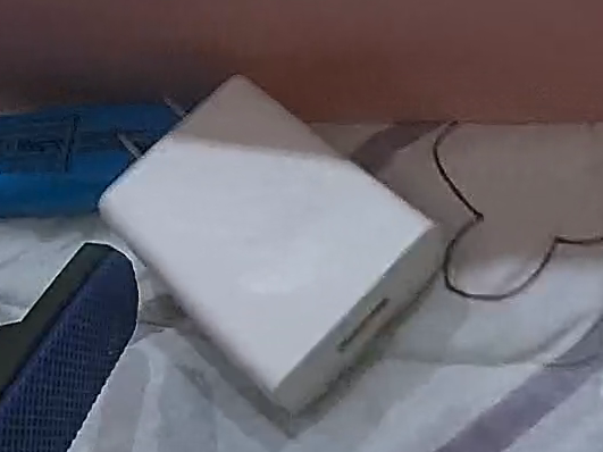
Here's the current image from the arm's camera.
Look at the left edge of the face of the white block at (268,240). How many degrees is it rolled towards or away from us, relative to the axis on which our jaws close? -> Away by 6°.
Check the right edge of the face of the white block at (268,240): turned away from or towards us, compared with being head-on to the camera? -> Towards.
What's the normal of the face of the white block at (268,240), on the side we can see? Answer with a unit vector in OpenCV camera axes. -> (-0.25, -0.38, -0.89)
